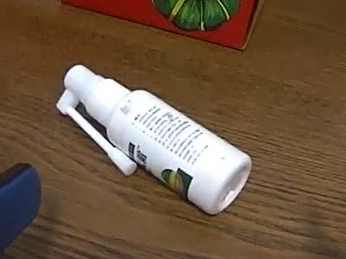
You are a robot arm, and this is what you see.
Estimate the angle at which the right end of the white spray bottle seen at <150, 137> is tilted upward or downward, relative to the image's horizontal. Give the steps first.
Ends: right <242, 190>; left <61, 82>
Result: 31° down

